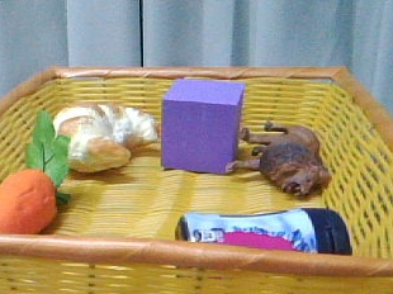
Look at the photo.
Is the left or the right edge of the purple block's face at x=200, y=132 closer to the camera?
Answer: right
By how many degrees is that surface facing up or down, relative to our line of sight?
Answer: 22 deg down
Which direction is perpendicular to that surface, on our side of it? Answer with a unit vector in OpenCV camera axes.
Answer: [-0.20, 0.39, -0.90]
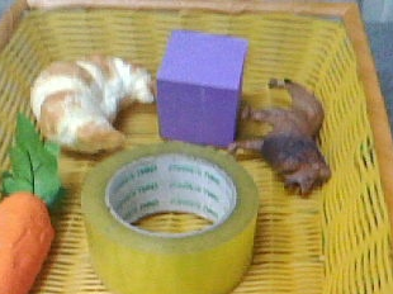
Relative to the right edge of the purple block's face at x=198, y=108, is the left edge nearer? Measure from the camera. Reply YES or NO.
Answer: NO
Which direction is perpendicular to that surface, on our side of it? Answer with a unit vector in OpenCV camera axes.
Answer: [-0.19, 0.68, -0.71]
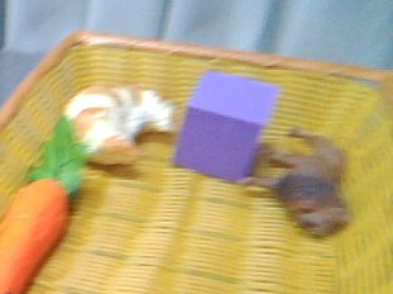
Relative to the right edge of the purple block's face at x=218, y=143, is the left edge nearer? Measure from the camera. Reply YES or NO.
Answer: NO
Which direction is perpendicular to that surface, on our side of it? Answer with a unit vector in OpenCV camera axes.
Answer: [-0.26, 0.53, -0.81]
